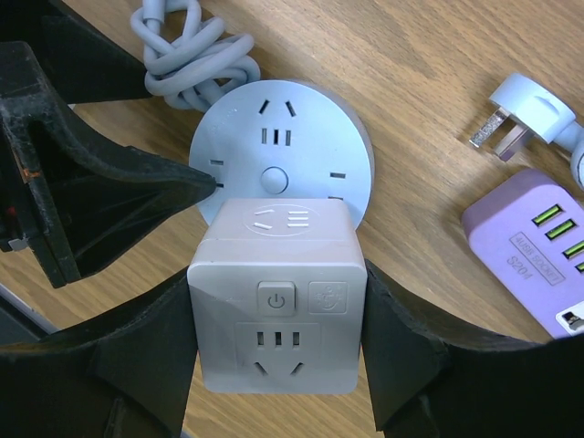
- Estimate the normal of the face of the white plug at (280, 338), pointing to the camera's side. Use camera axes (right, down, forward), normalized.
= x=-0.02, y=0.35, z=-0.94
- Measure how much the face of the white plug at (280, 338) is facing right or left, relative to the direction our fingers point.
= Left by 1°
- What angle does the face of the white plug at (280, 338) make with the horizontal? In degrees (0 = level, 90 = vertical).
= 12°
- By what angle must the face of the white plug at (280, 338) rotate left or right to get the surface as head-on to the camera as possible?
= Turn it right by 3°
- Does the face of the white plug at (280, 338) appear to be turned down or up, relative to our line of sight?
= Down
